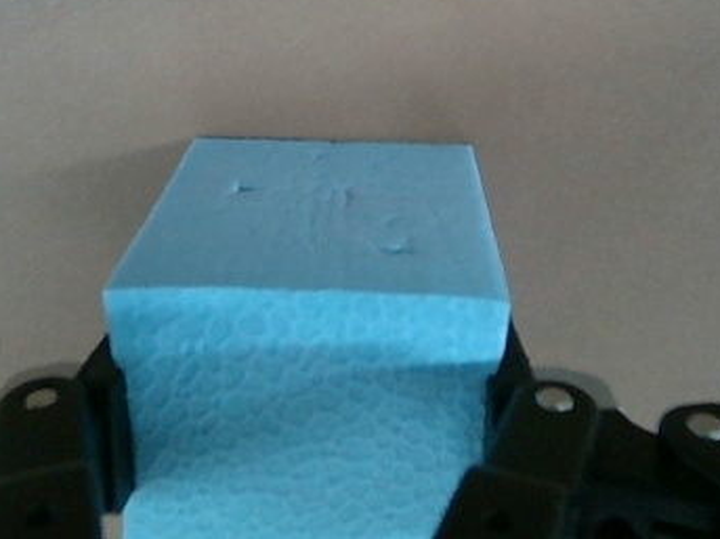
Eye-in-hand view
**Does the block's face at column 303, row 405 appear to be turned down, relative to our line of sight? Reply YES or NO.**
YES

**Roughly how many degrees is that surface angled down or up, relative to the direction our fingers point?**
12 degrees down

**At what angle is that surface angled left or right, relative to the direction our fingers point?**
0 degrees

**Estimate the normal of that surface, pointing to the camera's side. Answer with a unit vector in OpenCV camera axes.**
(-0.02, 0.53, -0.85)

